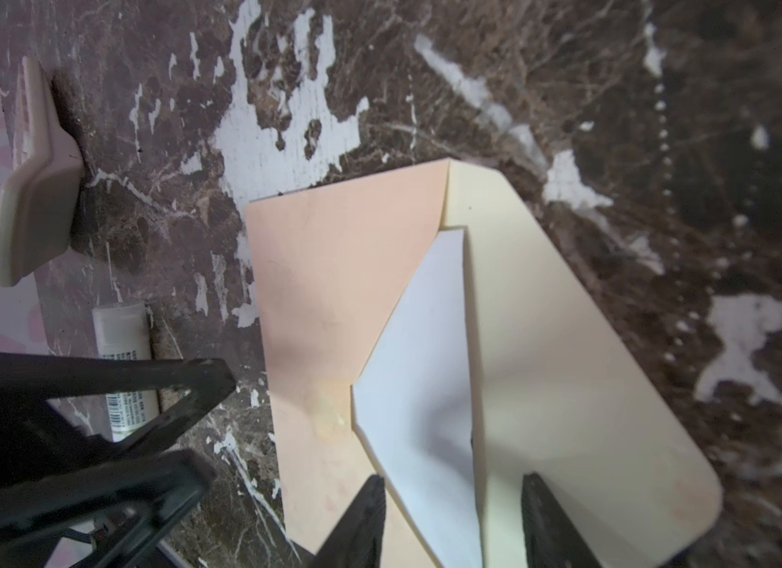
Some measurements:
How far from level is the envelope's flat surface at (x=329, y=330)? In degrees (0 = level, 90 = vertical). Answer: 1 degree
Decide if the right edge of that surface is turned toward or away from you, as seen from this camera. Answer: toward
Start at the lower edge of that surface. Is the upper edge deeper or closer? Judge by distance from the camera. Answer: closer
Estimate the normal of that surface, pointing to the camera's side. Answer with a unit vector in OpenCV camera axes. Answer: [-0.65, 0.12, -0.75]
